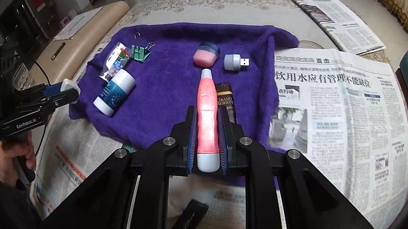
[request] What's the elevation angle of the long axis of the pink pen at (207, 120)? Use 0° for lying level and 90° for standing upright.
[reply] 7 degrees.
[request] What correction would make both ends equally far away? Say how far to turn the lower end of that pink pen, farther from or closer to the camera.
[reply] Turn it 17 degrees farther from the camera.
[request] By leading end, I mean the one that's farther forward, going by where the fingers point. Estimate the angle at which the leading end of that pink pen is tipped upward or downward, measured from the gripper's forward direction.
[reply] 42 degrees upward.
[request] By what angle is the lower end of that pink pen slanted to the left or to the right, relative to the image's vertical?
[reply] 1 degree to the right.
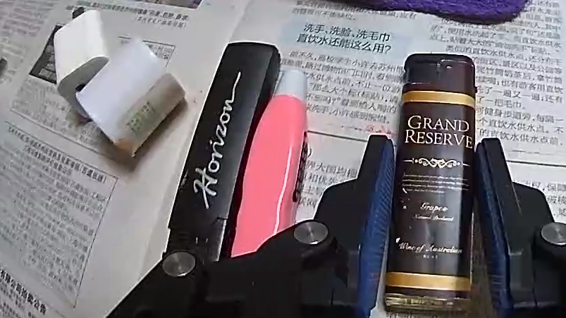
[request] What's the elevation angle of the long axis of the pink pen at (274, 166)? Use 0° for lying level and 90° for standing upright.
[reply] 2 degrees.
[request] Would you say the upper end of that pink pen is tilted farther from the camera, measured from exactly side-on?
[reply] Yes.
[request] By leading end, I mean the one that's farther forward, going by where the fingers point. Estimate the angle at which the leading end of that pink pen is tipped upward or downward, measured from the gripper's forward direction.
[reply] 36 degrees upward.
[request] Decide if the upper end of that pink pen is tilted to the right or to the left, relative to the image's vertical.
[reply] To the right.
